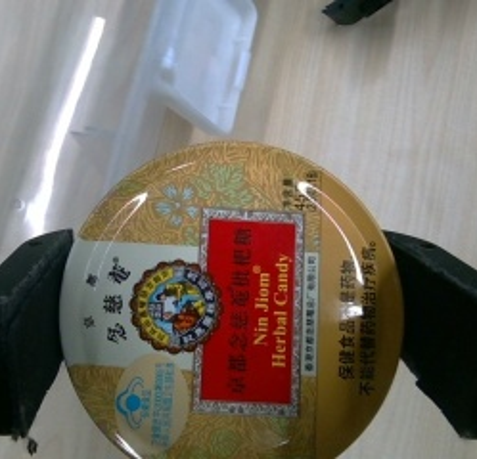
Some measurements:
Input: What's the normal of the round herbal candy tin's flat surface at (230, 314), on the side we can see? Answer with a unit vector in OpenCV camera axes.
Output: [0.10, -0.08, -0.99]
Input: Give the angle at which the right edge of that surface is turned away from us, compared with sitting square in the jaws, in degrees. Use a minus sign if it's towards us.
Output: -1
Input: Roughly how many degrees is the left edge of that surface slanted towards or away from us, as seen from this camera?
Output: 4 degrees towards.
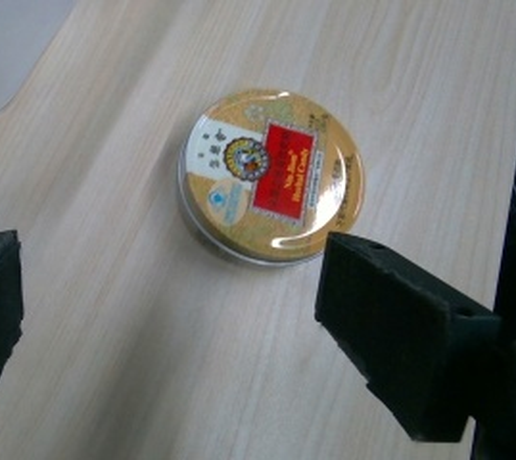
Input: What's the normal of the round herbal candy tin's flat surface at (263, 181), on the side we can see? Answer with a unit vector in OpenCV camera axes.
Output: [0.34, -0.27, -0.90]
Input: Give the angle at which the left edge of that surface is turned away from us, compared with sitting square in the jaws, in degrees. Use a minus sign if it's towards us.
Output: -4
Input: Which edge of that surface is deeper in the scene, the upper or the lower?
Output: Upper.
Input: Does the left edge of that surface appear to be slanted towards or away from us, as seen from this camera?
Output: Towards.
